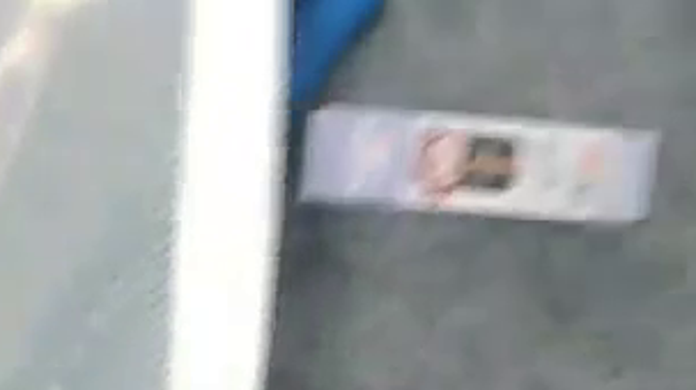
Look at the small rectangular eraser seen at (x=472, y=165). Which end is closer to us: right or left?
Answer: Left
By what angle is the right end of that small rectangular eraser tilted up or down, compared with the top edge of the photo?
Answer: Down by 5°
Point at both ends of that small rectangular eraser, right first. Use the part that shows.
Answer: (x=658, y=183) and (x=303, y=152)
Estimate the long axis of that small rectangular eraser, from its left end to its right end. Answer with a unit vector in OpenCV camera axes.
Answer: x=0.95, y=0.13, z=0.29
